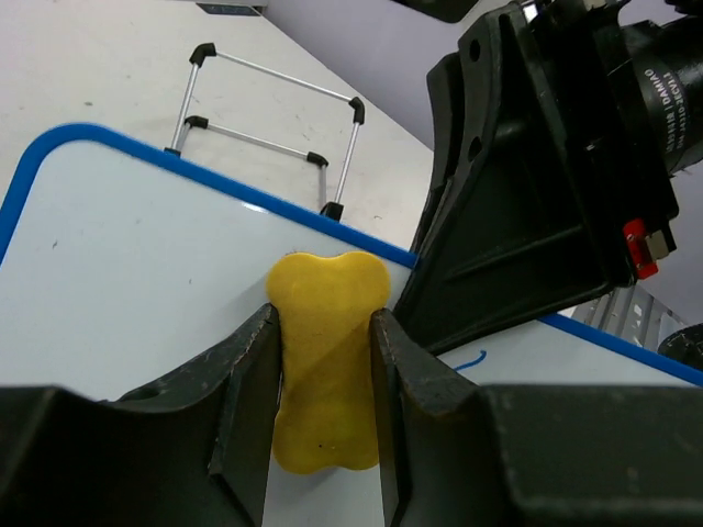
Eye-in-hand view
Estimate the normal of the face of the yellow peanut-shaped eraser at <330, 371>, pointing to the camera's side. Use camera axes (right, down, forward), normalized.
[0.09, 0.03, -1.00]
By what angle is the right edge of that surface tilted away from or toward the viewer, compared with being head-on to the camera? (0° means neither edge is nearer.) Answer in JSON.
{"direction": "away", "degrees": 3}
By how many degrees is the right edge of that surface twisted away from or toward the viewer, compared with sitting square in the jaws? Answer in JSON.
{"direction": "away", "degrees": 5}
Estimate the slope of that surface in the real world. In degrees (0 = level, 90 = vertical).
48 degrees.
